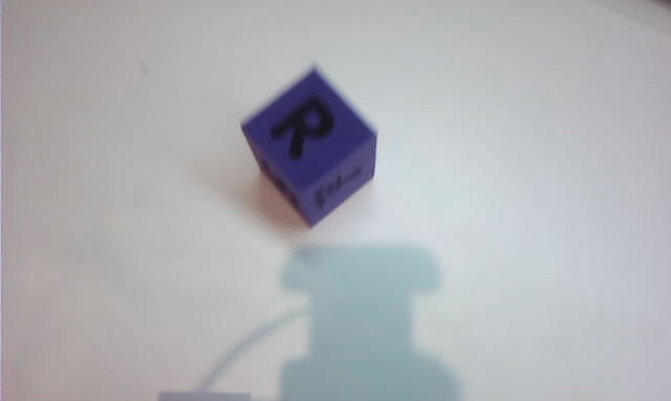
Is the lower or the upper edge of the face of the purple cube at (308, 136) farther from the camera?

Upper

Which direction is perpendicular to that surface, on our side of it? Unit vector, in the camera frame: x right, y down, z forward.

(-0.06, -0.32, -0.95)

